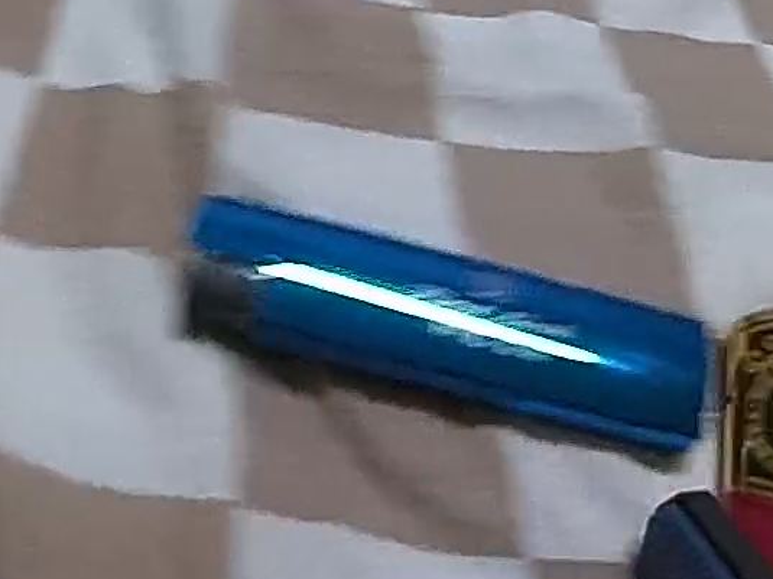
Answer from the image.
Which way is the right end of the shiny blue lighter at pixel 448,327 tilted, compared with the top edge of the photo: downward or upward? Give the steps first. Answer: Ends: right 708,395; left 186,256
Result: down
